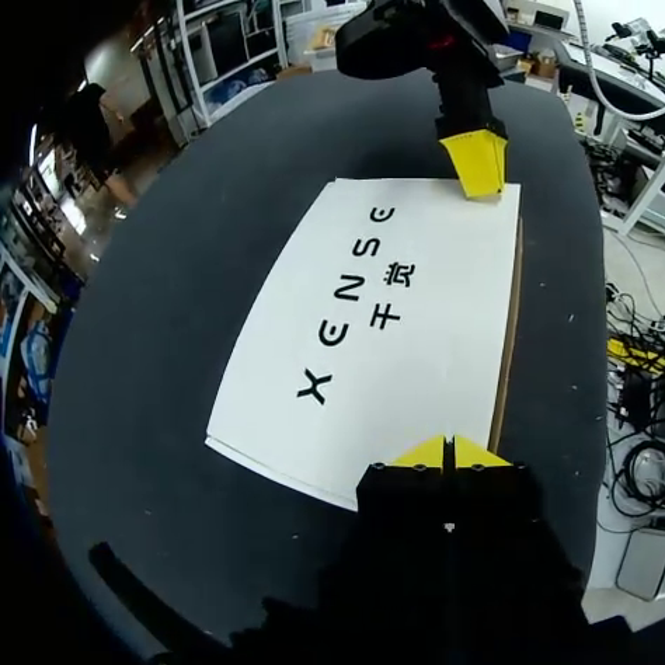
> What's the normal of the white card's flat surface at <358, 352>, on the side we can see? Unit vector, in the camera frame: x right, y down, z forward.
x=-0.39, y=-0.39, z=-0.83
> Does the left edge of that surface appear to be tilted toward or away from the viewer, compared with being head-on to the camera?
Away from the viewer
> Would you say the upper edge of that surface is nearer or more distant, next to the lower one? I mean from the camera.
More distant
